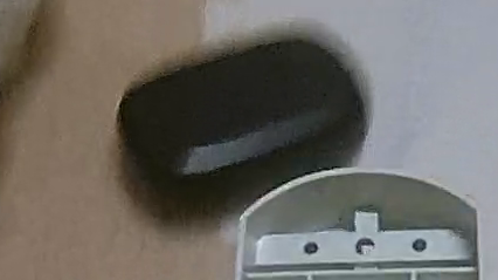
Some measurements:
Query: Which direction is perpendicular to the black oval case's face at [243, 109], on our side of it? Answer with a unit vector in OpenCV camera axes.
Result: x=-0.01, y=-0.61, z=-0.79
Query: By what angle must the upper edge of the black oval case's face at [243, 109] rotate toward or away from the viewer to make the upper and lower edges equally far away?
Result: turn it toward the viewer by 39 deg
